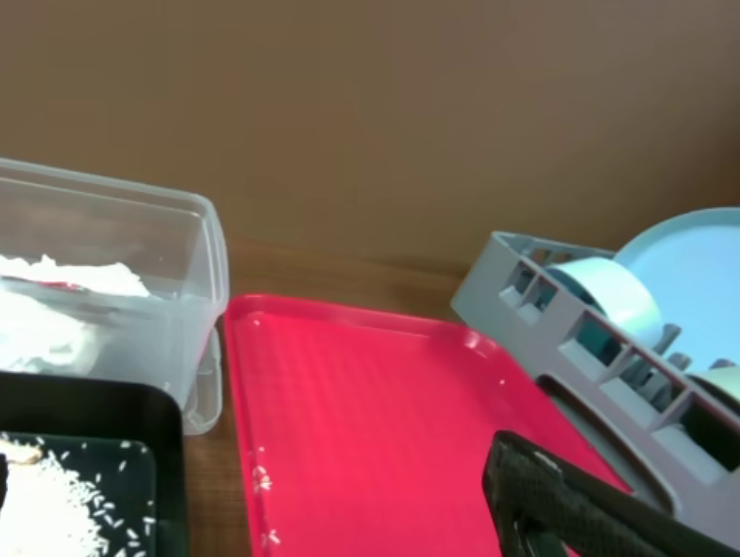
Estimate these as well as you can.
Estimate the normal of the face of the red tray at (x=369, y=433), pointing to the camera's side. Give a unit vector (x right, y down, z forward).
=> x=0.35, y=-0.85, z=-0.40
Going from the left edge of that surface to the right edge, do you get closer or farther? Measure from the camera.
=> Farther
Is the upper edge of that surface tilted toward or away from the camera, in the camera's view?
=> Away from the camera
